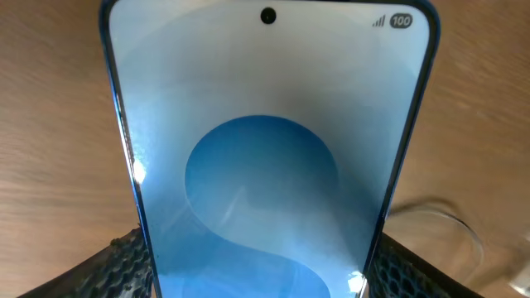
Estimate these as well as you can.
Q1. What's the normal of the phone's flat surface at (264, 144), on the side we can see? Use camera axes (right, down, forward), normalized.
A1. [-0.03, 0.41, -0.91]

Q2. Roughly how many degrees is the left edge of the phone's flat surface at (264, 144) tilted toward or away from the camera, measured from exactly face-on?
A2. 2° away

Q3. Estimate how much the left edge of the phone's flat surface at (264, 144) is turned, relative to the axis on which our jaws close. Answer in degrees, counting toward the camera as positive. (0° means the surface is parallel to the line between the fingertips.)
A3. -1

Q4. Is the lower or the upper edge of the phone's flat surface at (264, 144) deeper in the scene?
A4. lower

